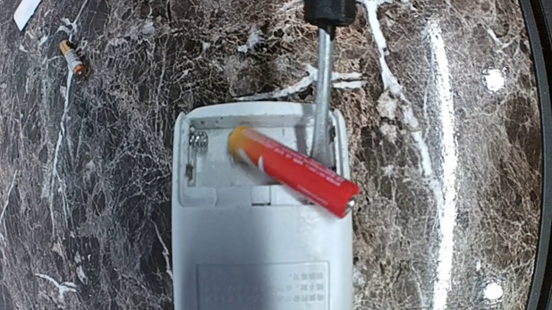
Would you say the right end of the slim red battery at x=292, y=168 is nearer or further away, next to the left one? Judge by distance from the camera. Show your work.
Ends: right x=353, y=203; left x=230, y=135
Axis, left to right (right, down, forward): x=0.77, y=0.42, z=-0.48
Result: nearer
